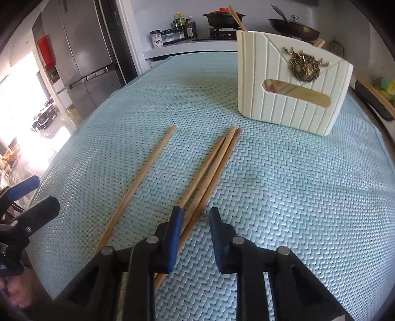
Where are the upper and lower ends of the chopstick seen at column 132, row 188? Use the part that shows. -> column 175, row 126 and column 97, row 254
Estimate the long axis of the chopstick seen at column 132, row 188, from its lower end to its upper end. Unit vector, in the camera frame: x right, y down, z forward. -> (0.35, -0.73, 0.58)
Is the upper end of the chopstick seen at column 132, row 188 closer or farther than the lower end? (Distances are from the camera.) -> farther
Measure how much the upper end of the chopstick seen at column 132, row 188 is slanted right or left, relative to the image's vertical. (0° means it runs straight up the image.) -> right by 31°
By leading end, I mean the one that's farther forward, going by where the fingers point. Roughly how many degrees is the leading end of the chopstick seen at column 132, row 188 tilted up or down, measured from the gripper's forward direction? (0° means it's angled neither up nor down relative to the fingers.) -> up by 41°
